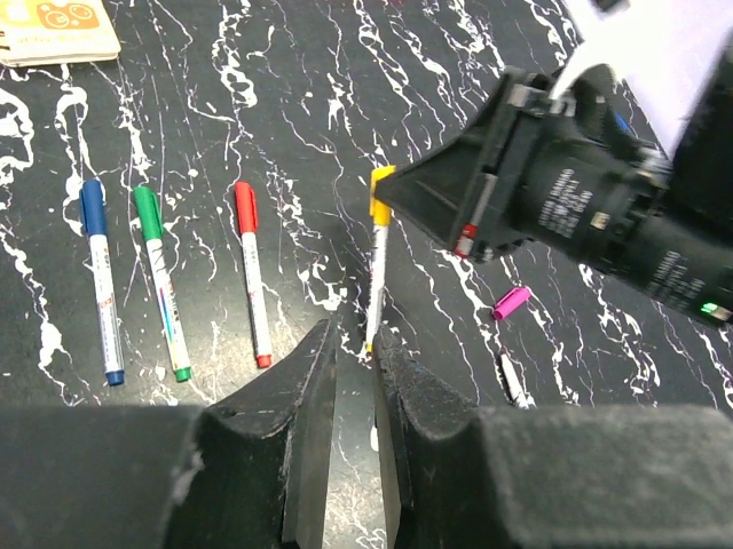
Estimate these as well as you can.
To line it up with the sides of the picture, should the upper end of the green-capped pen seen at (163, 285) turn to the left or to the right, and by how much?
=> Turn it to the right by 12°
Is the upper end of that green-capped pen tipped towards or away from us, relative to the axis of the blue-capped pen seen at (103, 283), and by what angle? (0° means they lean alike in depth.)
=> Away from us by 1°
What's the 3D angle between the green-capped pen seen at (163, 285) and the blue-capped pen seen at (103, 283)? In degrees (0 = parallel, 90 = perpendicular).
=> 3°
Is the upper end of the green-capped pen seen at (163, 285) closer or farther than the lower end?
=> Farther
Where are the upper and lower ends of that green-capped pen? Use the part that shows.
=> (142, 186) and (184, 381)
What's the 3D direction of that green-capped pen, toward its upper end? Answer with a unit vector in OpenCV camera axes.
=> [-0.30, -0.93, 0.21]
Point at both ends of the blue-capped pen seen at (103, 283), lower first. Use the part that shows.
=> (117, 385) and (89, 180)
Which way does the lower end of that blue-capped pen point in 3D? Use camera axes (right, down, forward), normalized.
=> [0.26, 0.94, -0.22]
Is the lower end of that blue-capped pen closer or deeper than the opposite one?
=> Closer
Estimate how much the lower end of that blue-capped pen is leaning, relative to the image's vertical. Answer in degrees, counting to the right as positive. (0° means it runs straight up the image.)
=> 8
